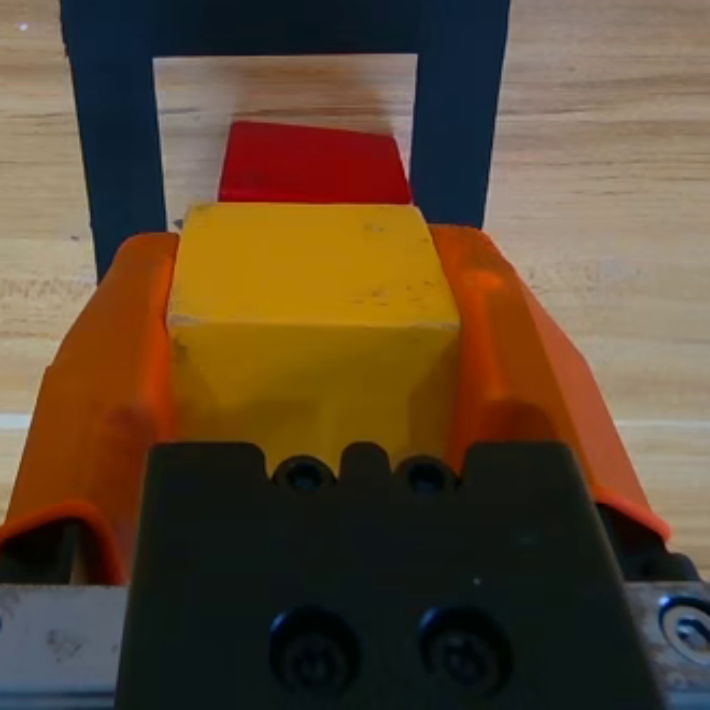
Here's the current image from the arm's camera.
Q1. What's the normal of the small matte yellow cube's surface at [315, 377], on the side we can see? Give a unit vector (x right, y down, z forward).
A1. x=0.07, y=0.56, z=-0.83

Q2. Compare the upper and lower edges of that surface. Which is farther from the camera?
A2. The lower edge.

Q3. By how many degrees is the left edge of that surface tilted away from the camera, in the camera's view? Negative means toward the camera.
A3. -2

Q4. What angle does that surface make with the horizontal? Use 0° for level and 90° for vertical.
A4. 3 degrees.

